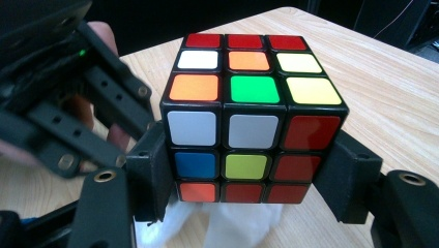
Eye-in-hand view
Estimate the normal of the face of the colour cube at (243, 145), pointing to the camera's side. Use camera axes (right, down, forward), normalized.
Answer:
(0.00, 0.66, -0.75)
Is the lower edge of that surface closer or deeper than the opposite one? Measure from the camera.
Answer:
deeper
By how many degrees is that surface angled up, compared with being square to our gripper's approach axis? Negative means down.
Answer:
-23
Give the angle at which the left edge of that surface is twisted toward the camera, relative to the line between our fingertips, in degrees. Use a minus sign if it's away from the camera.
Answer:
0
